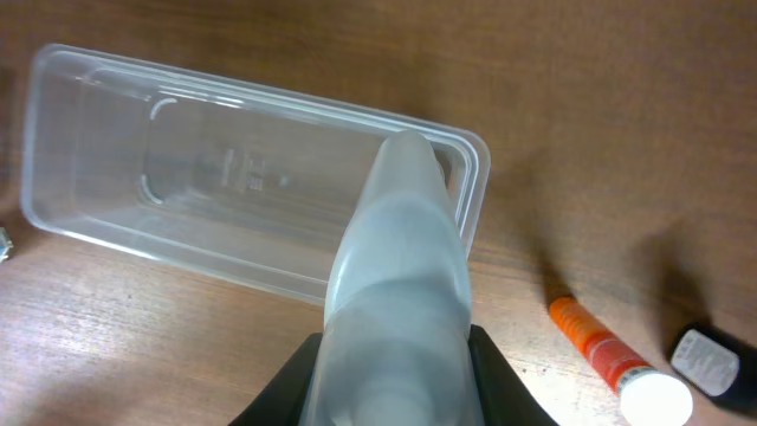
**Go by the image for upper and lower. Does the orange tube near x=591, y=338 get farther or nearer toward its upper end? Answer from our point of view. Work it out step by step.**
Ends: upper x=555, y=300; lower x=633, y=382
Axis, lower to upper (right, down, forward): [0.14, -0.10, 0.98]
Result: farther

